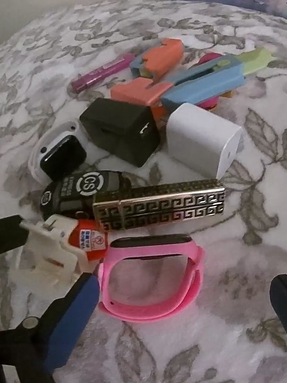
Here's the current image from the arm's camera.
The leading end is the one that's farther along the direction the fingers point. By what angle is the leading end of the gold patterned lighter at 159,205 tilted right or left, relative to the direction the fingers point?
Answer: right by 75 degrees
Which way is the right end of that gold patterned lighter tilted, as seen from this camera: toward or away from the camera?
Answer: away
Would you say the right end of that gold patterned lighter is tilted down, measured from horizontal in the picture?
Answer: no
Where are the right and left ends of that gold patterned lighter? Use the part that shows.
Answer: 225,194 and 94,216
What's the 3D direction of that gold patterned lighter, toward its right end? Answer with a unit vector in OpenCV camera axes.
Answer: [0.98, -0.16, 0.08]
